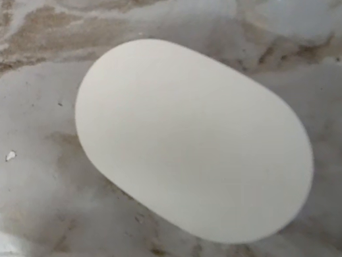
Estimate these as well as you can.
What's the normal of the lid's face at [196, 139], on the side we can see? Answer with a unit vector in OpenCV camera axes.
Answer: [-0.07, 0.01, -1.00]
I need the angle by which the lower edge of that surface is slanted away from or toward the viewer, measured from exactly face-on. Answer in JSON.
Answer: {"direction": "away", "degrees": 1}
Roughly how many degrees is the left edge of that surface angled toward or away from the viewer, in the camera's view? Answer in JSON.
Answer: {"direction": "away", "degrees": 1}
